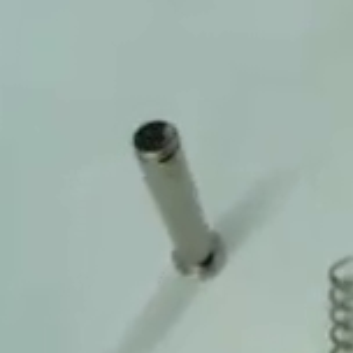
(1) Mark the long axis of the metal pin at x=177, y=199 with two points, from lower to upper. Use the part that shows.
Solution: x=207, y=276 and x=149, y=121
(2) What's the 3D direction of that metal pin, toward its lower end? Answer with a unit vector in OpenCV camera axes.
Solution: (0.22, 0.62, 0.76)
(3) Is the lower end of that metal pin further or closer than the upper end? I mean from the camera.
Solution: Further.
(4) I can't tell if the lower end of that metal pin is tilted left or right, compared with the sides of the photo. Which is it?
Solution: Right.
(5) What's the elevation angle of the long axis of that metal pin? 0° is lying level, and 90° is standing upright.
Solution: 89 deg.
